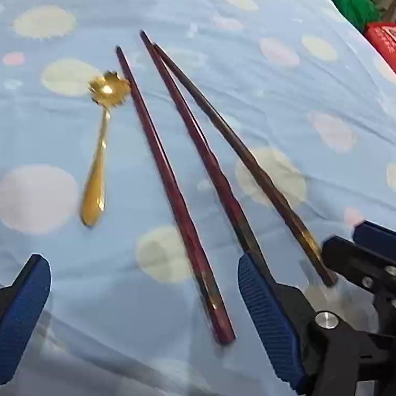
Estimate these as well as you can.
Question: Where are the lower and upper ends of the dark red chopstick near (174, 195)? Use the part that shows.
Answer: (228, 344) and (116, 47)

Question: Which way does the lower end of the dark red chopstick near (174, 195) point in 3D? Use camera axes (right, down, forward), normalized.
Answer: [0.35, 0.84, -0.41]

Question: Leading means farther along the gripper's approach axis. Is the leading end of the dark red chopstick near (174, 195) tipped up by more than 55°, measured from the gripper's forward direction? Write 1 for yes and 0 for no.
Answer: 0

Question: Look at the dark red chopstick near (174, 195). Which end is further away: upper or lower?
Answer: The upper end.

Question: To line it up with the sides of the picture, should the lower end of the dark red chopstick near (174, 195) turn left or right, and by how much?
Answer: Turn it 21° left.

